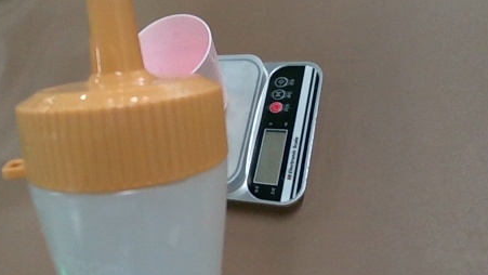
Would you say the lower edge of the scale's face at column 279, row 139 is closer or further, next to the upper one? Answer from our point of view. closer
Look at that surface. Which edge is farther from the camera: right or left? left
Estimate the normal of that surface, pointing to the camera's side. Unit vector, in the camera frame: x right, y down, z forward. (-0.24, -0.47, -0.85)
